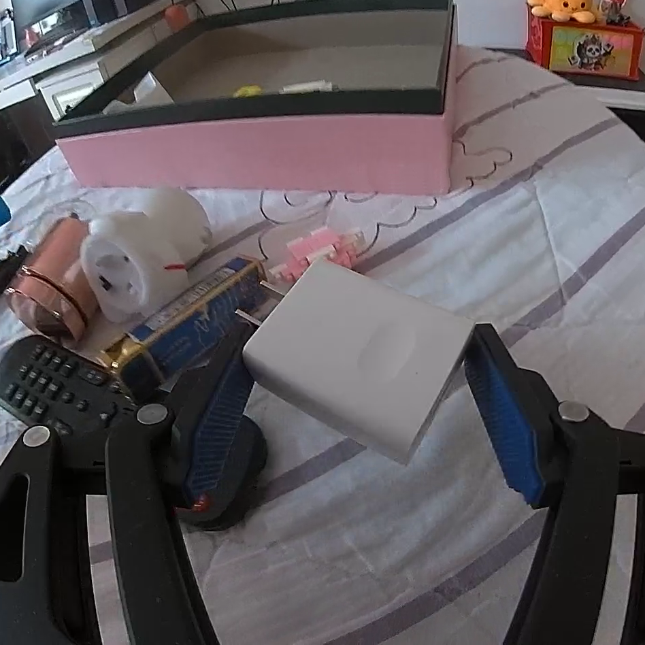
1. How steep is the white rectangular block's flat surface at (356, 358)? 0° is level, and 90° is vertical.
7 degrees.
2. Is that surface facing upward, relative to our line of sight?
Yep.
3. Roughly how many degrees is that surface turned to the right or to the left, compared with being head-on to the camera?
4 degrees to the left.
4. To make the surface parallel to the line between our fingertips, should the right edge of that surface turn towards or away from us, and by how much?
Turn it 4 degrees away from us.
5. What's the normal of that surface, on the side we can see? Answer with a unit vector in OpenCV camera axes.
x=-0.13, y=-0.49, z=-0.86
